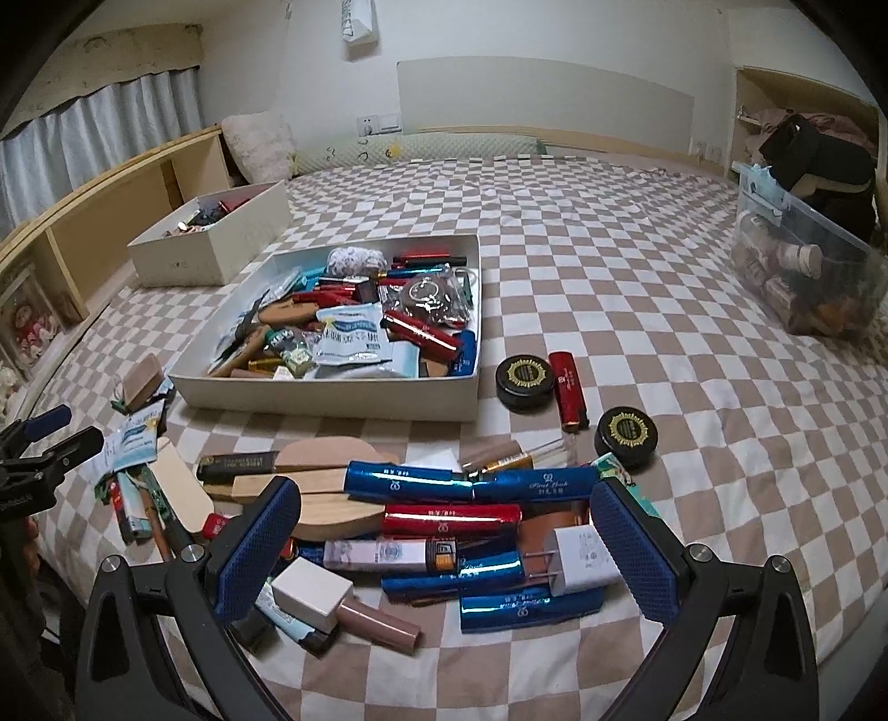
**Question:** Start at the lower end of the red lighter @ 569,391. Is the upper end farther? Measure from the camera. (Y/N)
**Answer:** Y

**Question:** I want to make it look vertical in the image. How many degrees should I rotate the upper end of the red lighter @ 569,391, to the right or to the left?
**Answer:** turn it to the right by 11°

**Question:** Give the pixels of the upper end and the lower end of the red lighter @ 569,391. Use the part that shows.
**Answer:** 560,350 and 576,433

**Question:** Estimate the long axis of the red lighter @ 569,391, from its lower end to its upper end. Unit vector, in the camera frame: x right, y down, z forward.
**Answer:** x=0.09, y=-0.70, z=0.71

